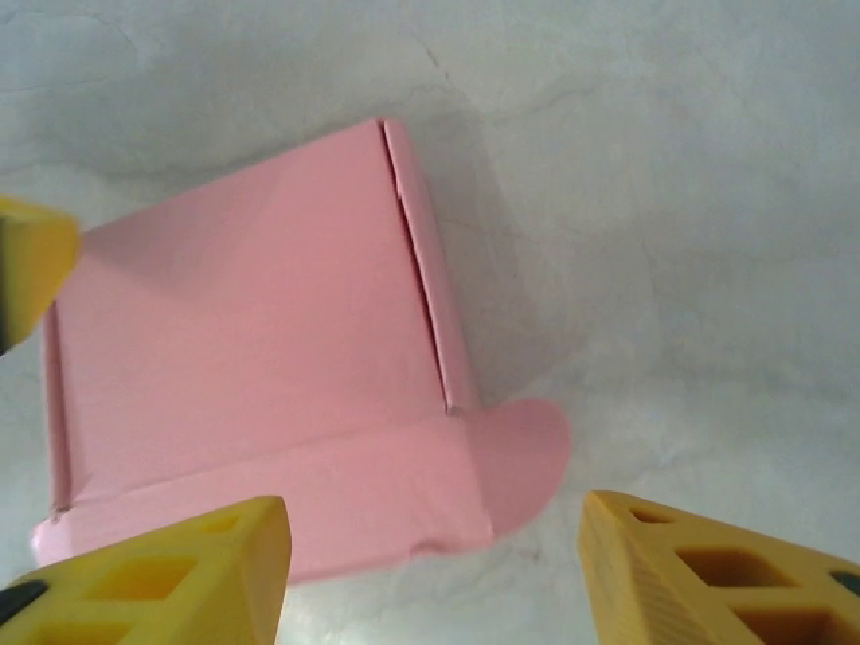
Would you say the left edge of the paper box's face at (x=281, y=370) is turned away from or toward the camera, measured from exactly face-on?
away from the camera
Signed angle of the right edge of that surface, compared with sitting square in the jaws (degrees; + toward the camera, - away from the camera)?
14
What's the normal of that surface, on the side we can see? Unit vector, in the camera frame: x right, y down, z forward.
[-0.24, -0.15, -0.96]
